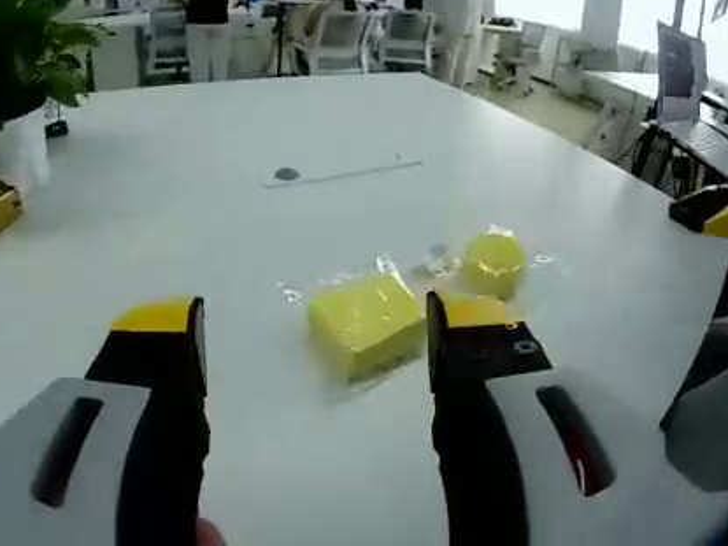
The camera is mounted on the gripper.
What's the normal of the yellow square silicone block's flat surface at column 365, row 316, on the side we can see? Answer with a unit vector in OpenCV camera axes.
(0.11, -0.72, -0.69)

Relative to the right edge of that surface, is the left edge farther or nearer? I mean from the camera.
nearer

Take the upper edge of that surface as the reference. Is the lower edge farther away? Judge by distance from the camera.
no

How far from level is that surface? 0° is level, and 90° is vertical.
1 deg

